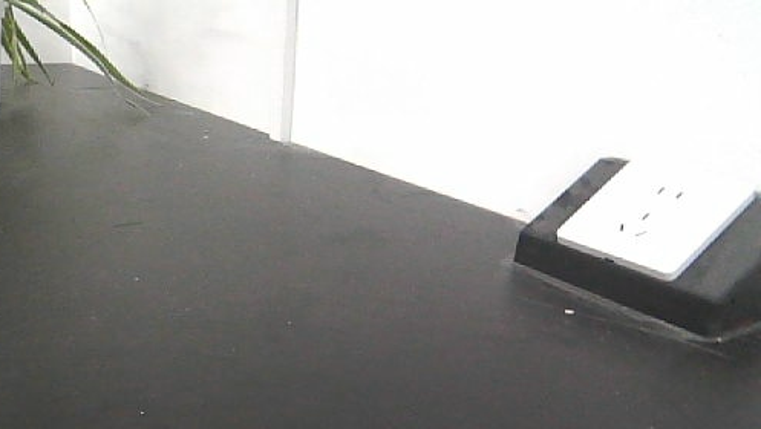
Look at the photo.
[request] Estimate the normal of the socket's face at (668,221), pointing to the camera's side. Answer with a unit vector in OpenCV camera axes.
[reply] [-0.21, -0.80, -0.56]
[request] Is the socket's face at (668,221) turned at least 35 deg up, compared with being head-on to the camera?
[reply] Yes
